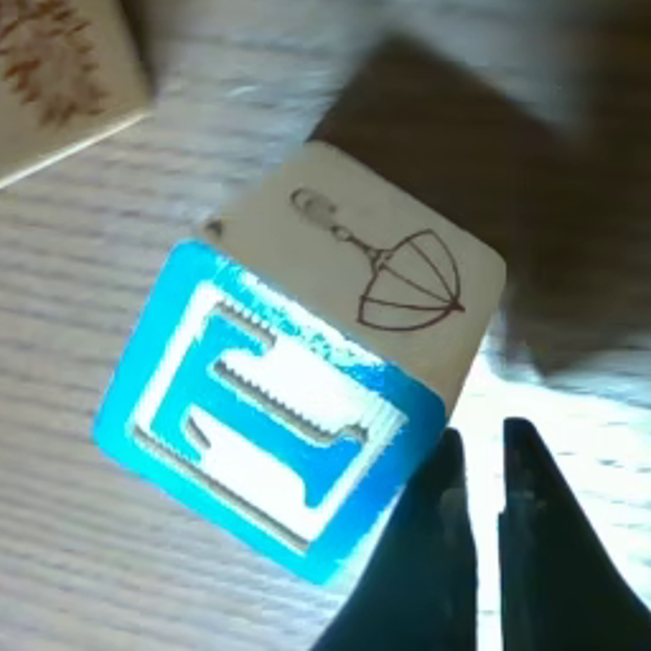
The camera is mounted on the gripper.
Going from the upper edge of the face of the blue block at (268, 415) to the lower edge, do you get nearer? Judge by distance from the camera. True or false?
False.
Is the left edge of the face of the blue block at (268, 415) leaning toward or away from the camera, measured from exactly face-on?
Away.
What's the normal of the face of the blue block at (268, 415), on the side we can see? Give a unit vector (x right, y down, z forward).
[-0.34, 0.33, -0.88]
